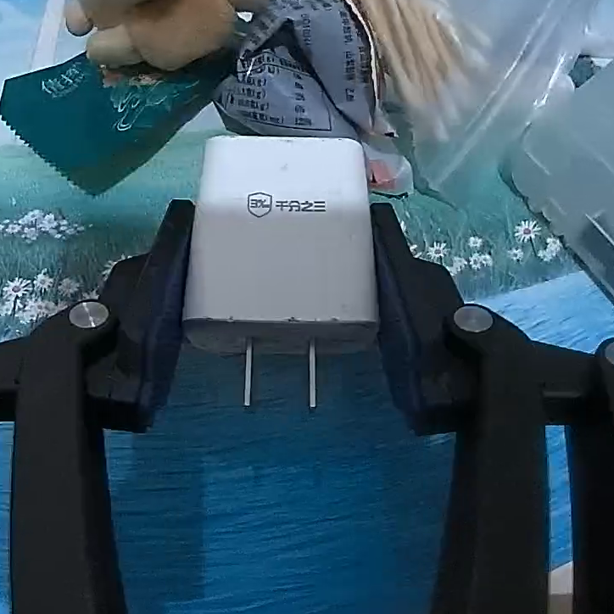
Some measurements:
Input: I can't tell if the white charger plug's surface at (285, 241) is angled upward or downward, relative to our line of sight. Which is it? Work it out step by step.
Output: Normal (right, down, forward): [0.06, -0.26, -0.96]
Result: Up
